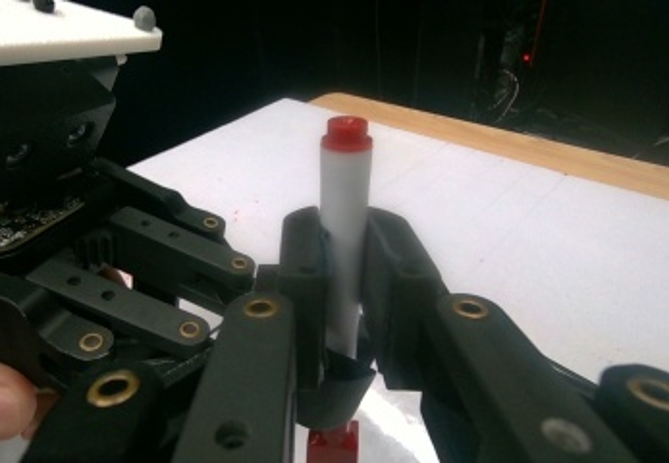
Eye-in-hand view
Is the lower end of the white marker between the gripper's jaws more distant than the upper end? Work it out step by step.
Ends: lower (345, 357); upper (346, 116)
Axis, upper to lower (right, down, forward): x=0.01, y=0.97, z=0.25
Result: yep
